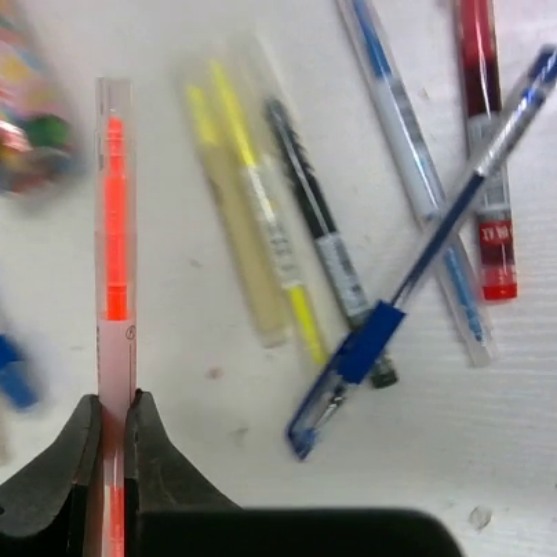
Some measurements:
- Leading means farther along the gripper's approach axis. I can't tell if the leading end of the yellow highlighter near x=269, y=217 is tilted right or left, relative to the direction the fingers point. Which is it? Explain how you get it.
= Ends: upper x=212, y=61; lower x=321, y=365
Axis, lower to upper (right, down, forward): (-0.33, -0.94, 0.08)
Fingers: (-0.17, -0.70, 0.69)
Result: Left
